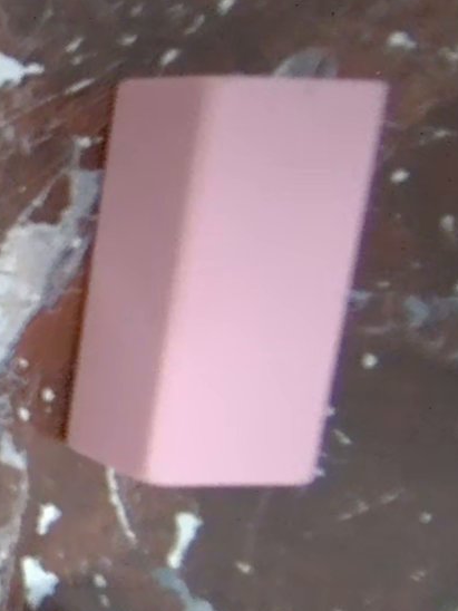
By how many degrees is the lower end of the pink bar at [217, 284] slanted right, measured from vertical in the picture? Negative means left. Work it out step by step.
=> Ends: lower [211, 495]; upper [222, 75]
Result: -2
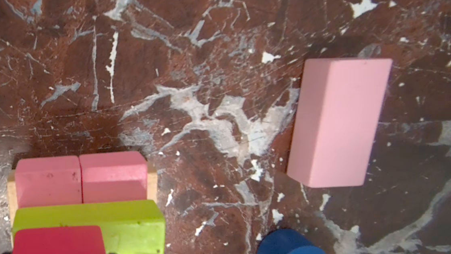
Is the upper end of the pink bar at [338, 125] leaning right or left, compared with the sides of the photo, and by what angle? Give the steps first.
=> Ends: upper [354, 57]; lower [322, 190]
Result: 13 degrees right
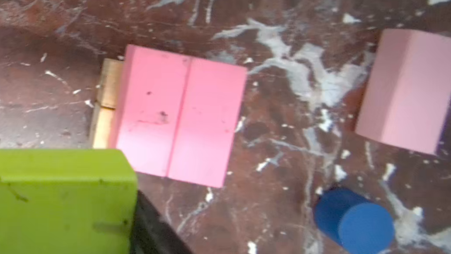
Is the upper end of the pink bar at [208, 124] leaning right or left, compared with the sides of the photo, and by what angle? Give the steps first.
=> Ends: upper [223, 62]; lower [192, 188]
Result: 14 degrees right
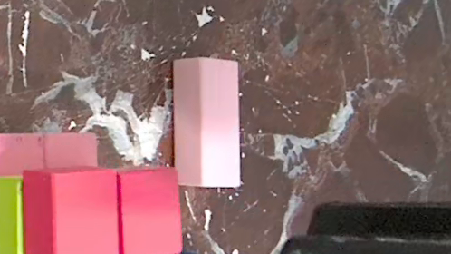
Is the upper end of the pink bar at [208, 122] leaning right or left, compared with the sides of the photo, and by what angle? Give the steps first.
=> Ends: upper [207, 57]; lower [209, 186]
Result: 1 degree left
